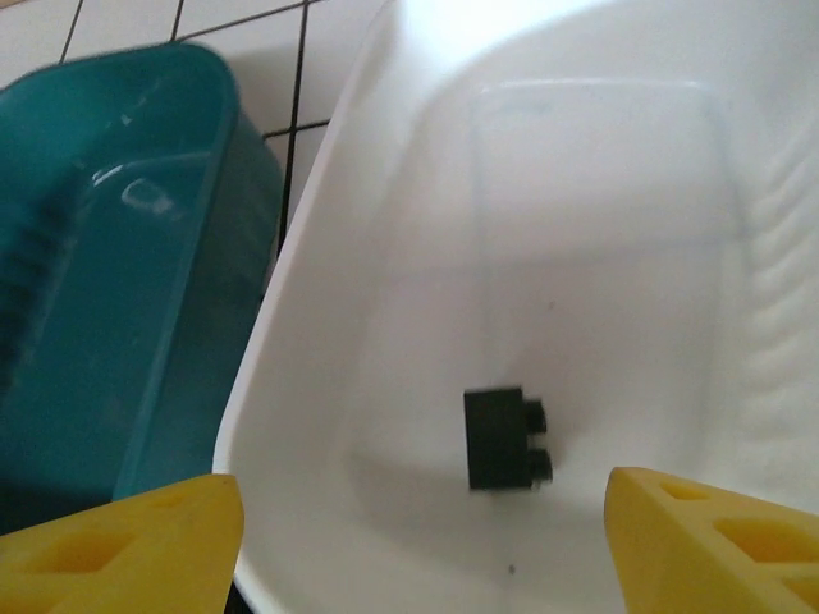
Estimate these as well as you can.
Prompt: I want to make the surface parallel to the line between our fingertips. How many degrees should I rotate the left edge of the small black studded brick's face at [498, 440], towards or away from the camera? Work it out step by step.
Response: Normal (right, down, forward): [-0.29, -0.38, -0.88]
Line between the fingertips: [1.00, -0.02, -0.01]
Result: Turn it 16 degrees towards the camera.

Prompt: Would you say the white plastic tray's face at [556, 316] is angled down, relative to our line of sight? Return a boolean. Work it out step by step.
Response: Normal (right, down, forward): [-0.27, -0.35, -0.90]
Result: False

